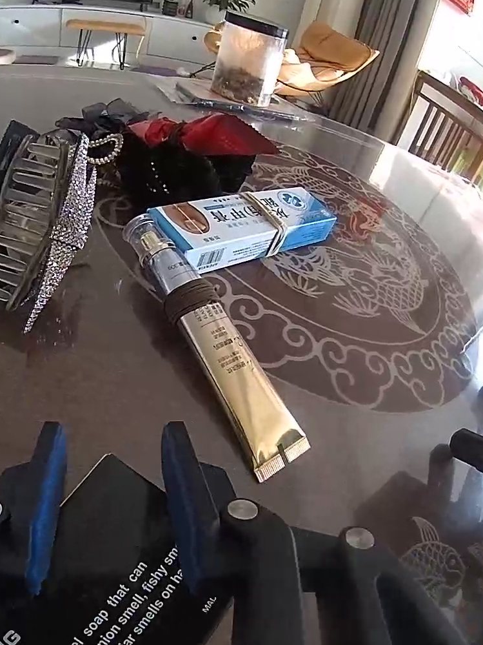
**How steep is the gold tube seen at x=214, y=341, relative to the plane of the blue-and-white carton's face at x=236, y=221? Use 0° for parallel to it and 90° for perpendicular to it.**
9°

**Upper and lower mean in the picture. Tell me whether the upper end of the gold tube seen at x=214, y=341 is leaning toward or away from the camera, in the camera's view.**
Away

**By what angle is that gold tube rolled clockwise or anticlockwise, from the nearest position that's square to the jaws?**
Anticlockwise by 32°

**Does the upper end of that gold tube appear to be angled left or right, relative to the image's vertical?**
Left

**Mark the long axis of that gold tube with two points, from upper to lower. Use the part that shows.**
x=134, y=218 and x=285, y=468

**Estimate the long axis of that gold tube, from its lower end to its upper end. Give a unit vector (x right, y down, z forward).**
(-0.53, -0.81, 0.25)

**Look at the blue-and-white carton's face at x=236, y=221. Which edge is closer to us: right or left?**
Left

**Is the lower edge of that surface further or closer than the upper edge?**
Closer

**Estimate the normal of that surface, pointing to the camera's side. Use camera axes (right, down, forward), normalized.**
(0.35, -0.63, -0.70)

